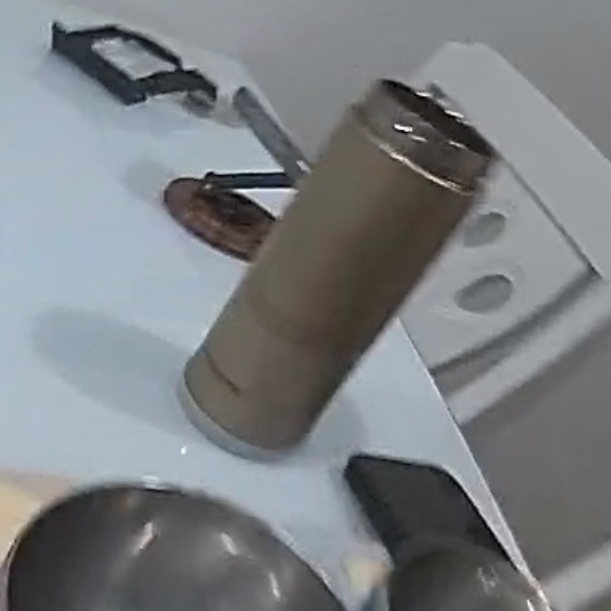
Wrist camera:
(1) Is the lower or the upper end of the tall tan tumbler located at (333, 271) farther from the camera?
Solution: Lower.
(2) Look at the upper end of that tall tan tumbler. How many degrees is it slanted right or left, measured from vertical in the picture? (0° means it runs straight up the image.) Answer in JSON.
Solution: {"direction": "right", "degrees": 33}
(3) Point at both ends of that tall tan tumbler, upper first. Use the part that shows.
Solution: (443, 101) and (223, 444)
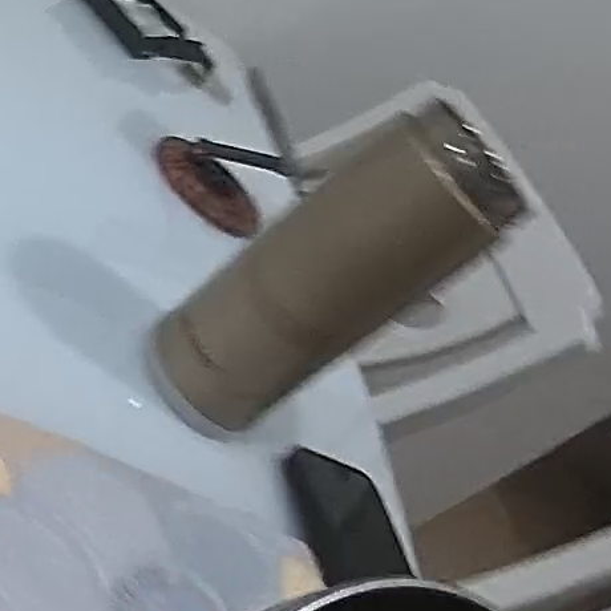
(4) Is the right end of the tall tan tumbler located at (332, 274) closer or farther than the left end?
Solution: Closer.
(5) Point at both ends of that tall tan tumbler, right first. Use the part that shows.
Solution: (489, 146) and (174, 405)
